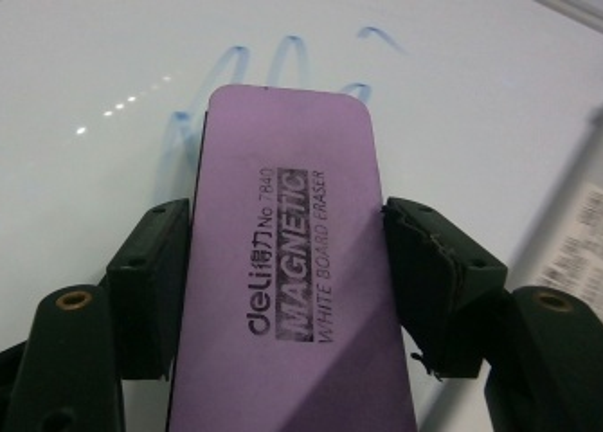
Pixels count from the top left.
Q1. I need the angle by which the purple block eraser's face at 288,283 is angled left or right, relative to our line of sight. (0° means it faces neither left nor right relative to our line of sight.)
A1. 9° right

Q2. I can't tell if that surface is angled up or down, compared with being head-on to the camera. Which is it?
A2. up

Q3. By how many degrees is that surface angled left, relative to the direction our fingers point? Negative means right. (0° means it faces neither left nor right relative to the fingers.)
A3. -5

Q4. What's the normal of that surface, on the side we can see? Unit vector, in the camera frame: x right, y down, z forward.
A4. x=0.18, y=-0.47, z=-0.87

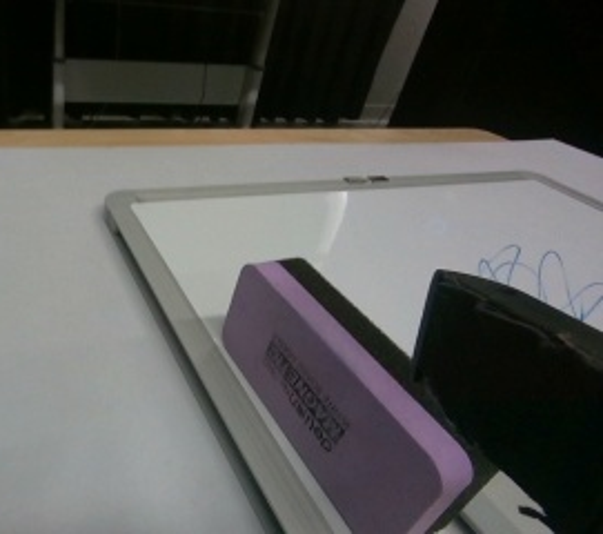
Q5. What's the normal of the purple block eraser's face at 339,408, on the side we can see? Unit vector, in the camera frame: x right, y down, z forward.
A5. x=-0.75, y=0.09, z=-0.65

